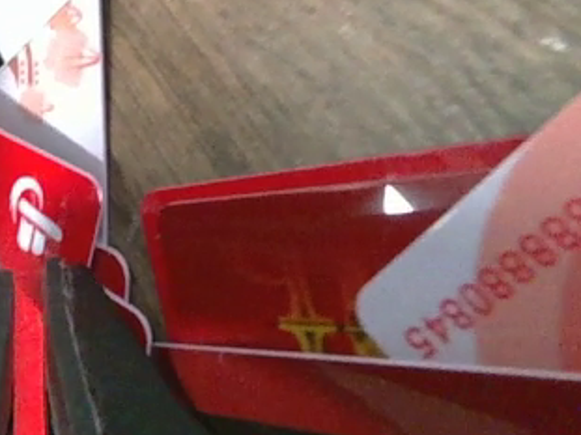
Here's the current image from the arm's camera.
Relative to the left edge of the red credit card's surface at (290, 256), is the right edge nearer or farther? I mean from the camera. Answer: nearer
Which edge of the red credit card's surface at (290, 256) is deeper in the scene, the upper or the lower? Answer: the lower edge
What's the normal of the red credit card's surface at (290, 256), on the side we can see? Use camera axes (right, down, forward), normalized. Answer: (-0.52, 0.19, -0.83)
